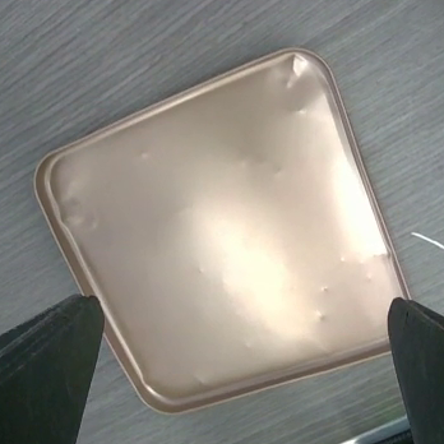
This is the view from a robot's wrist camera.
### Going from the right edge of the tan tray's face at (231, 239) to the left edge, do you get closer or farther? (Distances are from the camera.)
Farther

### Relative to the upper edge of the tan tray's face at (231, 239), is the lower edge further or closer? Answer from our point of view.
Further

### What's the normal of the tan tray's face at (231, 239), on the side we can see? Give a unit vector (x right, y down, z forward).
[-0.17, 0.26, -0.95]

